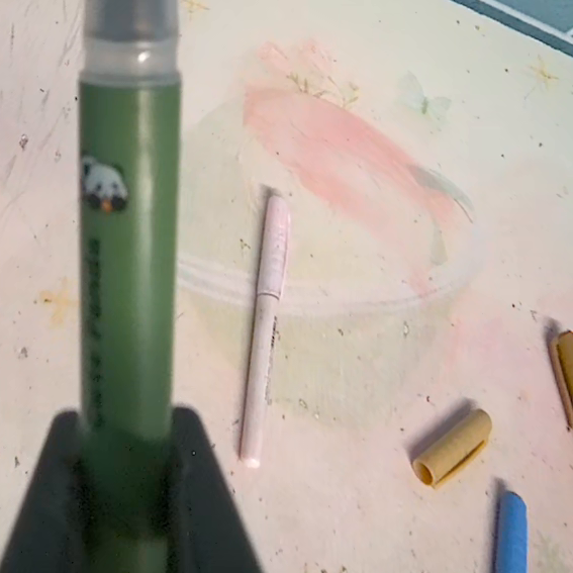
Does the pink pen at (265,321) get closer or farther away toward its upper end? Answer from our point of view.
farther away
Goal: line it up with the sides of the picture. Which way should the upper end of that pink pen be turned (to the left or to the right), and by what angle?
turn it 7 degrees left
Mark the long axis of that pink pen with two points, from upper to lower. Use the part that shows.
(281,191) and (246,466)
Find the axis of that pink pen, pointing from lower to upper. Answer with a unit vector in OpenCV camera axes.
(0.15, -0.91, 0.38)
